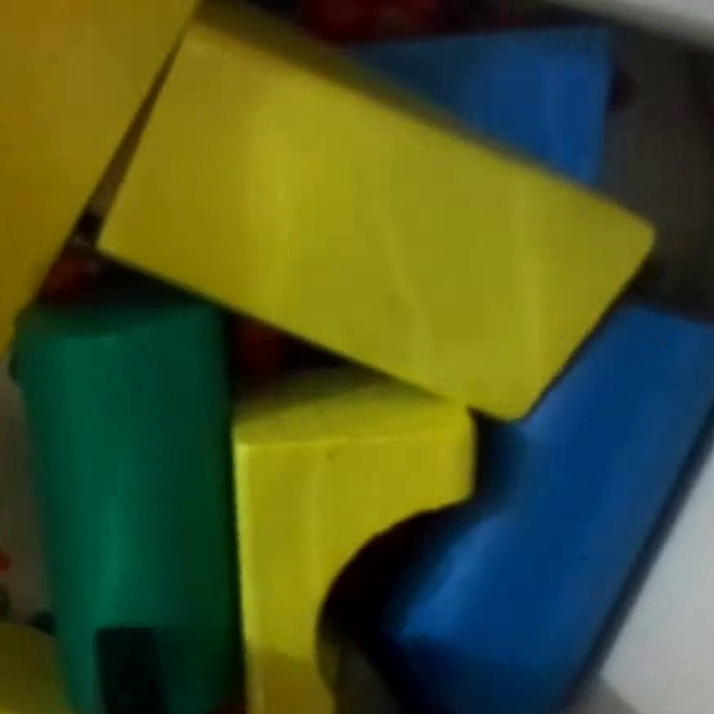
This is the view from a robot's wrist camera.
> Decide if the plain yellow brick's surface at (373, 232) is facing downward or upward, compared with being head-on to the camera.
downward
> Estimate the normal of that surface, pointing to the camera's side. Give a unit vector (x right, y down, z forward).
[0.05, 0.34, -0.94]
